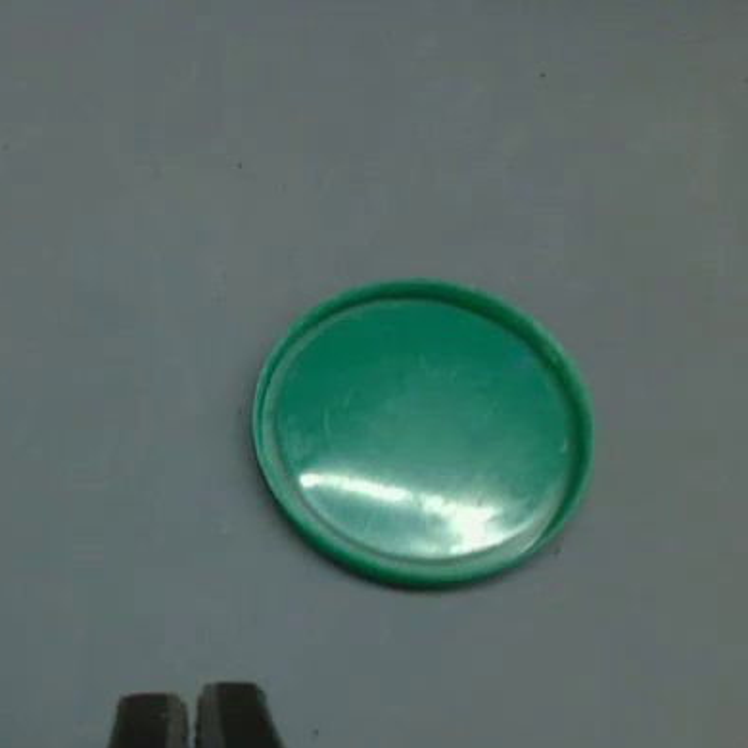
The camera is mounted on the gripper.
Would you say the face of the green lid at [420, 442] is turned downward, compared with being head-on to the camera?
No.
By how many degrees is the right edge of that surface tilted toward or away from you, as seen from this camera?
Away by 7°.
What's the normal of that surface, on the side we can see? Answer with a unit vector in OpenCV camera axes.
[0.07, -0.51, -0.86]
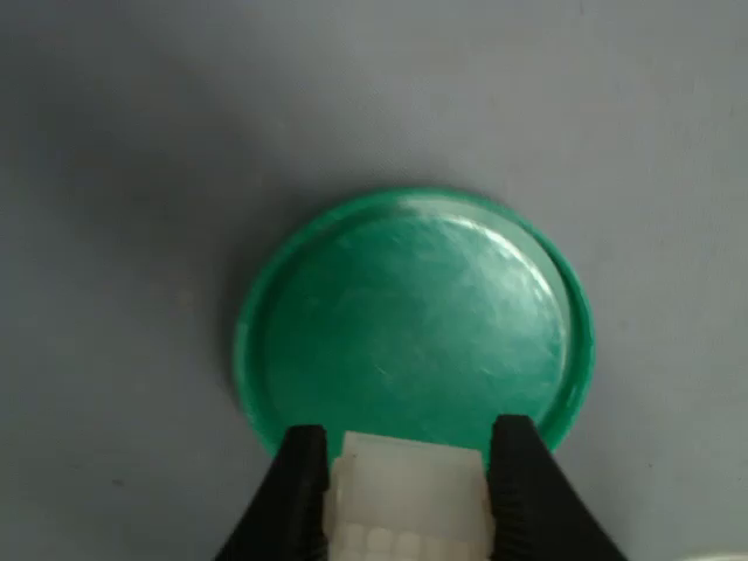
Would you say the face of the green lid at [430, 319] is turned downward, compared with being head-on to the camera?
Yes.
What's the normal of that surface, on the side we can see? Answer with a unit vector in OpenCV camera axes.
[0.02, 0.28, -0.96]
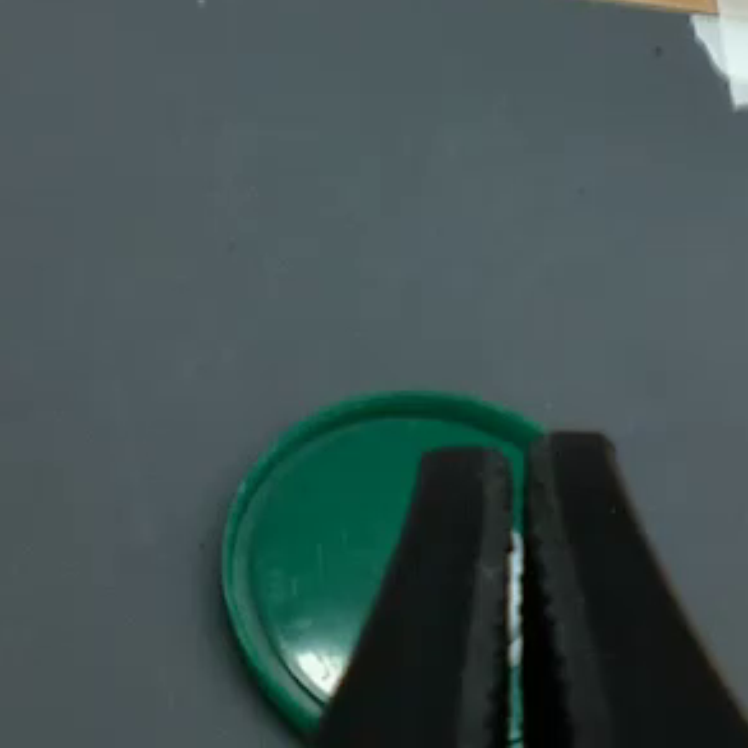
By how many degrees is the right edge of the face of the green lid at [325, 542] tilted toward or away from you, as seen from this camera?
Away by 7°.
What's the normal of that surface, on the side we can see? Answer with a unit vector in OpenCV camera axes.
[0.12, -0.64, -0.76]
